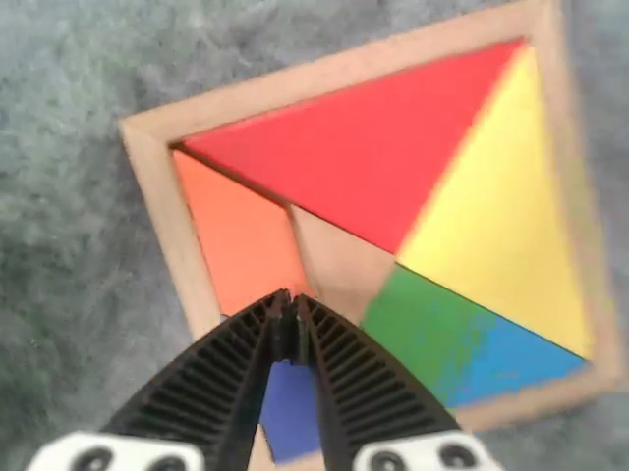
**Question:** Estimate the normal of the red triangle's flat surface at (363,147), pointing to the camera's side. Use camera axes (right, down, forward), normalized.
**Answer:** x=0.02, y=0.11, z=-0.99

